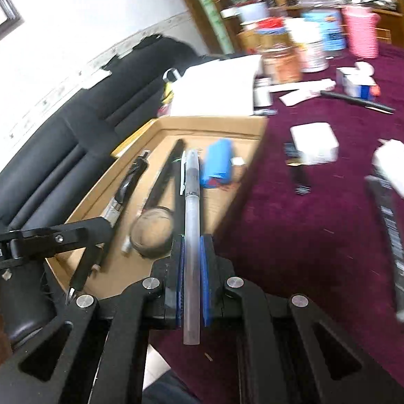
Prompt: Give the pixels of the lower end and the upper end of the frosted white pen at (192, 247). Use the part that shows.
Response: (191, 344) and (192, 149)

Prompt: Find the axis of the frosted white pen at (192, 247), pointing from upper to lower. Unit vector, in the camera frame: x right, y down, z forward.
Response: x=0.03, y=0.83, z=-0.55

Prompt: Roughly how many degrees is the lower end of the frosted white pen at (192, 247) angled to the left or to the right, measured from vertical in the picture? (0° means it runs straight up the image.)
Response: 0°

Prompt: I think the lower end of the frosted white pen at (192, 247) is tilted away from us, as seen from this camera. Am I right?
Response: no

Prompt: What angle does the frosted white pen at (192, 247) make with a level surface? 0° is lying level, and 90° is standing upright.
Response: 5°

